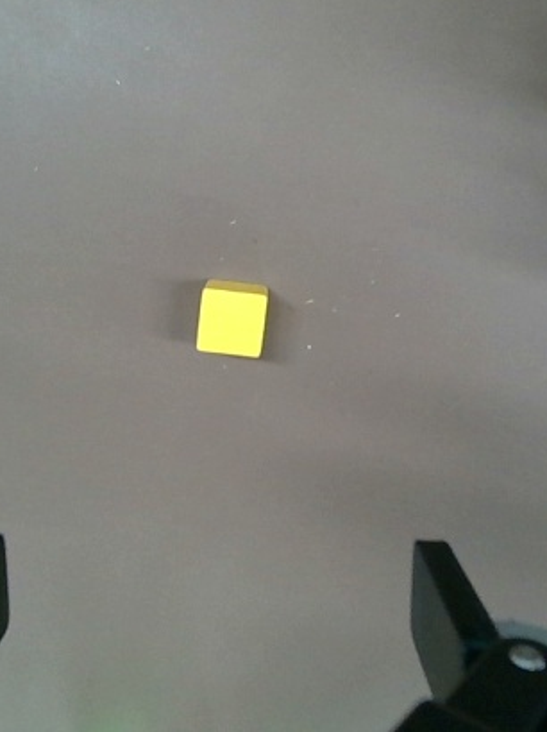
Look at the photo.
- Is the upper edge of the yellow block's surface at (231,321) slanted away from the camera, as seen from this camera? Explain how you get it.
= Normal (right, down, forward): (0.00, 0.26, -0.97)
Result: No
